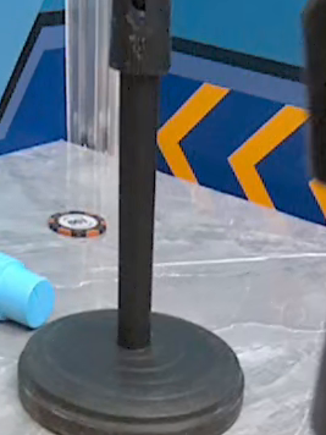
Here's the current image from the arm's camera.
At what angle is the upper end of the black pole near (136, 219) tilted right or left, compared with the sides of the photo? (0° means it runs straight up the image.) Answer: 1 degree right
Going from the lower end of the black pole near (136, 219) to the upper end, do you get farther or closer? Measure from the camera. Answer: Closer
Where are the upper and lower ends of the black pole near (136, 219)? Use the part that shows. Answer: (138, 73) and (134, 349)
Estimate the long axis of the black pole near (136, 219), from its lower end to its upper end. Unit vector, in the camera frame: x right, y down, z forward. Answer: [0.05, -0.95, -0.32]
